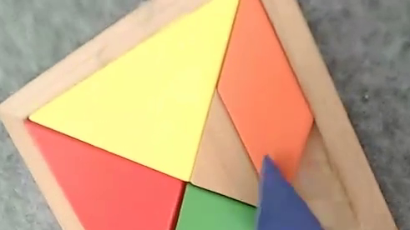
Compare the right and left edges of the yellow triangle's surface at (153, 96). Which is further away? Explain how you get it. Normal (right, down, forward): (-0.40, 0.00, -0.92)
Result: left
